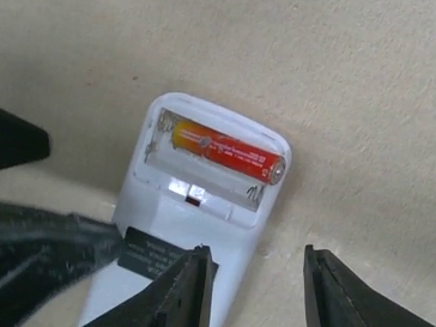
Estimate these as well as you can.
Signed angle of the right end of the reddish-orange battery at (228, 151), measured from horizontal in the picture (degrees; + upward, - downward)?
-23
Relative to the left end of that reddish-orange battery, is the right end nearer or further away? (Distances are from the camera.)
Nearer.
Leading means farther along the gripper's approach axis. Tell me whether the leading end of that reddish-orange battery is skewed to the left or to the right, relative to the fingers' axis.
Left.
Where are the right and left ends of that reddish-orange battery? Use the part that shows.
(282, 174) and (172, 128)
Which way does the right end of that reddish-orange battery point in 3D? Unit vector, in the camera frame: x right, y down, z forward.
x=0.90, y=0.38, z=-0.19
